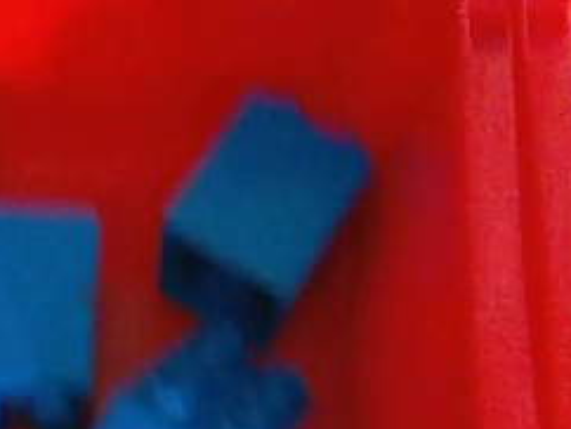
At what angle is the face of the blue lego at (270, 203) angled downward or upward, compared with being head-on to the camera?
31° upward
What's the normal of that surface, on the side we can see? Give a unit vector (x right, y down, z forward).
[0.15, -0.51, -0.85]
